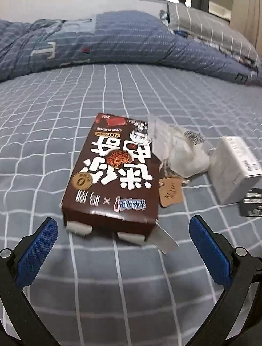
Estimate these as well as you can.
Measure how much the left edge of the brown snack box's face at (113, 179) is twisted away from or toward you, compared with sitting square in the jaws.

5 degrees toward

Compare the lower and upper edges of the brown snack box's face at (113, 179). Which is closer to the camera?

Lower

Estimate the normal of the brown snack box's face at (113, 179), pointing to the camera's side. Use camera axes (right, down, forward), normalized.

[0.14, -0.58, -0.80]

